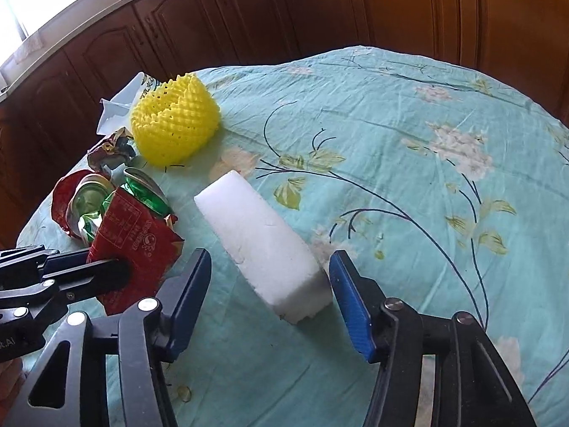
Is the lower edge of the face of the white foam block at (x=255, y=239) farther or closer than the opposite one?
Closer.
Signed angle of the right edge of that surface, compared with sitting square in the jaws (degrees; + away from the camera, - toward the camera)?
-16
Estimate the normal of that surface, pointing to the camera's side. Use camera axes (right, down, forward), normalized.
(-0.22, -0.56, -0.80)
